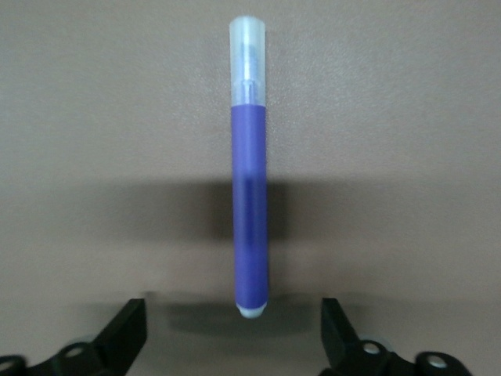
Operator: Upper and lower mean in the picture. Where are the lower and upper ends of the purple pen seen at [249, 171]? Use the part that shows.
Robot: [249, 318] and [248, 16]
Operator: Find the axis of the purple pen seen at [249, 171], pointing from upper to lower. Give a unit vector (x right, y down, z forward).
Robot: (0.00, 1.00, 0.10)
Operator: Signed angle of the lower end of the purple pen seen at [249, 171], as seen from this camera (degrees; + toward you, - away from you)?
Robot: -3
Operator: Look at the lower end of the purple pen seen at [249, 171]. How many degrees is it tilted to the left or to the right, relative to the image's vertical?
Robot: 0 degrees
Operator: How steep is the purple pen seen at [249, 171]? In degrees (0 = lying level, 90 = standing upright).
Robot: 1 degree
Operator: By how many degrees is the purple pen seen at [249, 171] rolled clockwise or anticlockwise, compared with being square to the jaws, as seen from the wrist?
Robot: 1 degree clockwise
